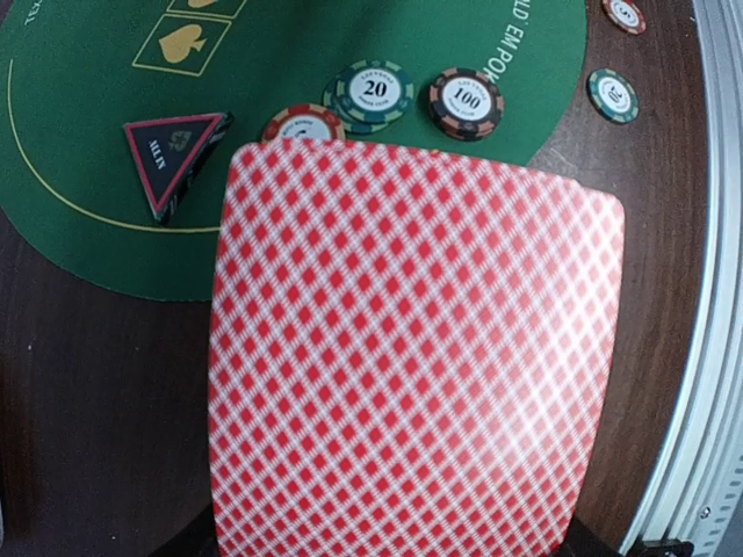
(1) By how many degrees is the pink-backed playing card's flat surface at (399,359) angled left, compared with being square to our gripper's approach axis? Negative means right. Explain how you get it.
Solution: Normal (right, down, forward): (-0.02, 0.01, -1.00)
Fingers: (0.03, -0.38, 0.92)
Result: -1
